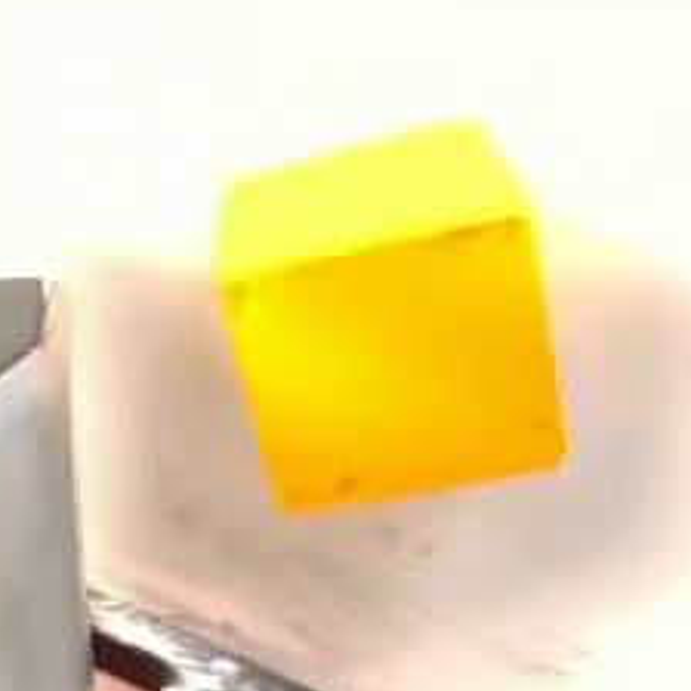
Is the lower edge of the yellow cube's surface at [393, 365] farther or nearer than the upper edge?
farther
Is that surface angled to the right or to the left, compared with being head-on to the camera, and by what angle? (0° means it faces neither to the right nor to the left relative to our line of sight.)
to the right by 5 degrees
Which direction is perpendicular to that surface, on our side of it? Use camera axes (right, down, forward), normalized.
(0.05, 0.44, -0.90)
